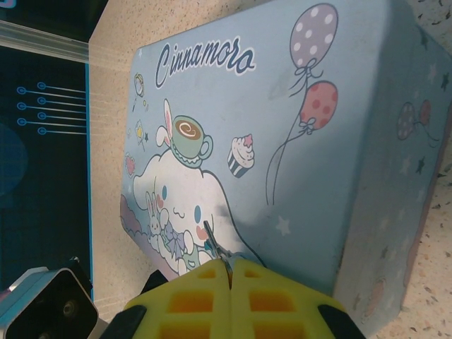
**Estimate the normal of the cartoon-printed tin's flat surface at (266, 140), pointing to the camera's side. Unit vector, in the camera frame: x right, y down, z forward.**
(-0.78, 0.00, -0.62)

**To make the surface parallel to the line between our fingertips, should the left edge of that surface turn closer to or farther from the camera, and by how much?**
Turn it 51° closer to the camera.

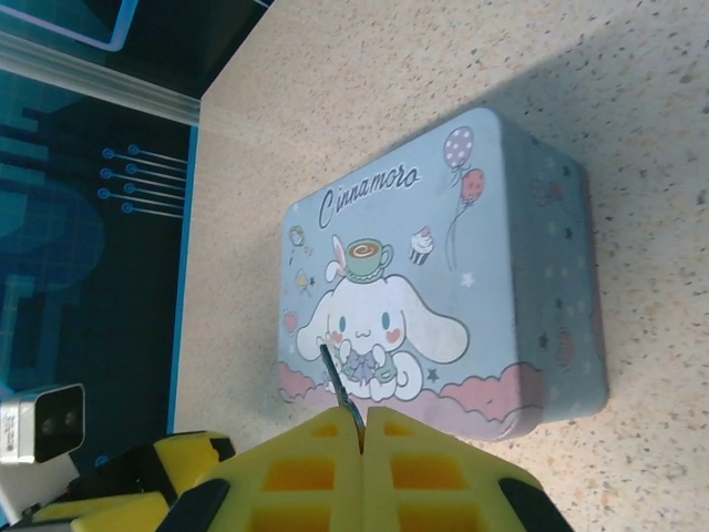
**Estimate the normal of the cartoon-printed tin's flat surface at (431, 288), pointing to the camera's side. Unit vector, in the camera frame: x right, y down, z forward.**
(-0.80, -0.11, -0.59)

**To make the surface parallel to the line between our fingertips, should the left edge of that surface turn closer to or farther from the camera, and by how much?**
Turn it 52° closer to the camera.

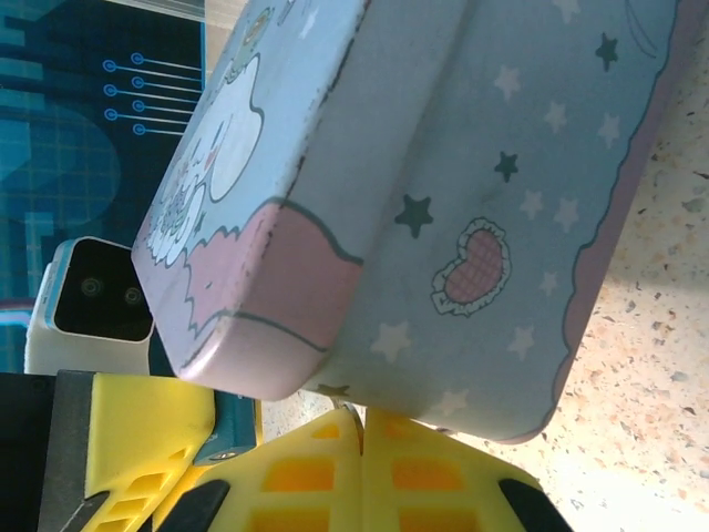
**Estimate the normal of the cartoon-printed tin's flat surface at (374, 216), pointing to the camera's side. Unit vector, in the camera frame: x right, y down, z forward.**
(0.41, 0.22, -0.89)

